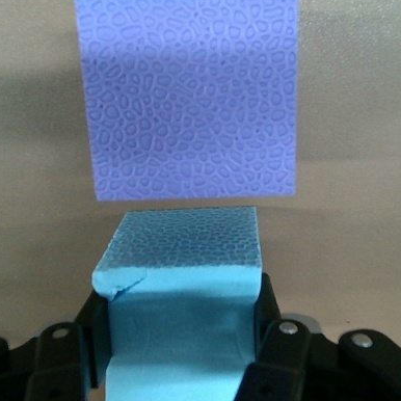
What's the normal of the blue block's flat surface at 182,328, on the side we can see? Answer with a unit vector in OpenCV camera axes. x=-0.06, y=0.27, z=-0.96
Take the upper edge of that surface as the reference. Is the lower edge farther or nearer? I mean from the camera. farther
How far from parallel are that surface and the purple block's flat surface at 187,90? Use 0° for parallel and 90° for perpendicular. 7 degrees
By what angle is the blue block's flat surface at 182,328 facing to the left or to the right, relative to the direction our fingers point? left by 2 degrees
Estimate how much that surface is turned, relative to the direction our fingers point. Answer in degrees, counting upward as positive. -2
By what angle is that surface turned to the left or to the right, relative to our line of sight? left by 6 degrees
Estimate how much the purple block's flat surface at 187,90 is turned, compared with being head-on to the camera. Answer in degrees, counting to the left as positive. 4
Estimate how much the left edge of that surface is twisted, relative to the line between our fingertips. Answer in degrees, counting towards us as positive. -1
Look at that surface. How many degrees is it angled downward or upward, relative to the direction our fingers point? down by 9 degrees
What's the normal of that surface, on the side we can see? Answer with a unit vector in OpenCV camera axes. x=-0.03, y=0.39, z=-0.92
